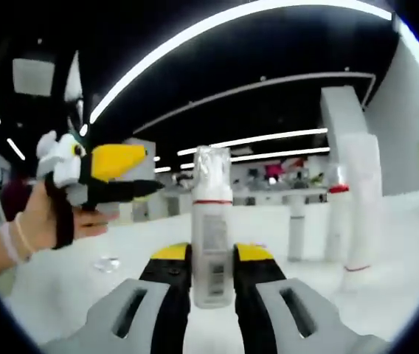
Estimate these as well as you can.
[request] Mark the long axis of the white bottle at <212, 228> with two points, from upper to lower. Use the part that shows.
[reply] <212, 146> and <212, 308>
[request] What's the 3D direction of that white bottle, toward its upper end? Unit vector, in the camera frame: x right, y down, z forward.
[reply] x=0.00, y=-0.98, z=0.22
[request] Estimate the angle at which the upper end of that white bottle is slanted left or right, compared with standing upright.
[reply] 3° right
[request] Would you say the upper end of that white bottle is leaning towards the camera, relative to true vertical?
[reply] No
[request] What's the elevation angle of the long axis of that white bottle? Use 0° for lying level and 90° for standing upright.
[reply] 80°
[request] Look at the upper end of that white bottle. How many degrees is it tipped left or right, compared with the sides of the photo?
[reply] 0°
